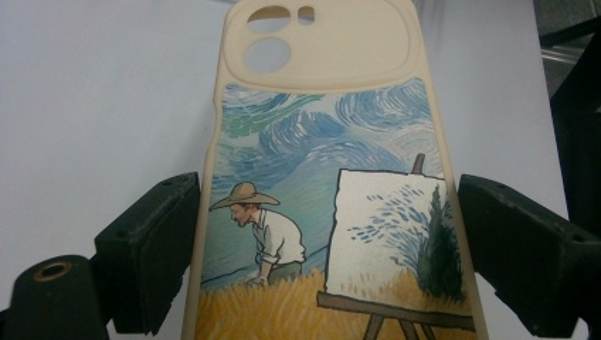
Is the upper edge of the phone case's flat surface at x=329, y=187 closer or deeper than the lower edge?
Deeper.
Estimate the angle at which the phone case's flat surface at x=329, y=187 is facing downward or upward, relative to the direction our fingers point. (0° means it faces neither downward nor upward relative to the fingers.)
42° upward.
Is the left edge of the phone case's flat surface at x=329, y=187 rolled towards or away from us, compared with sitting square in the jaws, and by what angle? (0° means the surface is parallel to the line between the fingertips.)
1° towards us.
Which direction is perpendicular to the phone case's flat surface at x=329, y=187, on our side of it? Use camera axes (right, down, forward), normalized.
[0.01, -0.42, -0.91]
